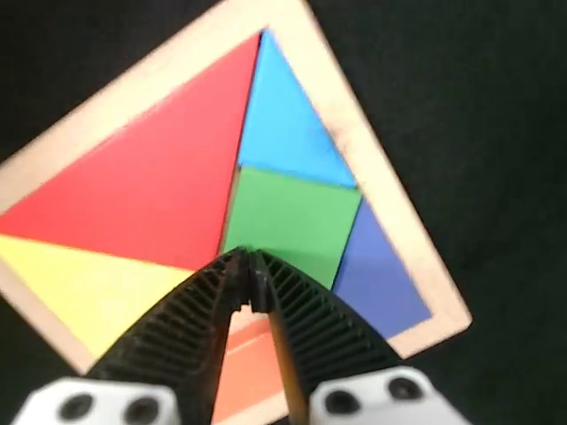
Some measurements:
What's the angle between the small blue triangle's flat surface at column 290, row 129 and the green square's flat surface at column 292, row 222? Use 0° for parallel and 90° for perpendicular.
1 degree
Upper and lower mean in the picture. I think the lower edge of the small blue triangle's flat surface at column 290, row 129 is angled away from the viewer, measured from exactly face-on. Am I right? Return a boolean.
True
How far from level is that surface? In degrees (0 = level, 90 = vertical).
2 degrees
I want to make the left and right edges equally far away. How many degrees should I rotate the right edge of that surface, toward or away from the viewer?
Turn it 2 degrees toward the viewer
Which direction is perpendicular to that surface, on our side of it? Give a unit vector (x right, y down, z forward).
x=0.02, y=0.42, z=-0.91
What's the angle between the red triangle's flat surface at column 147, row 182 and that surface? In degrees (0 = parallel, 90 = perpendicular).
2 degrees
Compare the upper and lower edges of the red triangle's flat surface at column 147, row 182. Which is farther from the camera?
Lower
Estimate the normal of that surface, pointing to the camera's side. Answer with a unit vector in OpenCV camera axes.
x=0.04, y=0.39, z=-0.92
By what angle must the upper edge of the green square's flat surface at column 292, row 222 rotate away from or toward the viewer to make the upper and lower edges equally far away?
Turn it 25 degrees away from the viewer
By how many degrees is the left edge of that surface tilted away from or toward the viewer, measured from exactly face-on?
1 degree toward
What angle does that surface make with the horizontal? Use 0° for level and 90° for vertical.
2 degrees
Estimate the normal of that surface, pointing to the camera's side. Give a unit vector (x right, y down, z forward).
x=0.00, y=0.41, z=-0.91
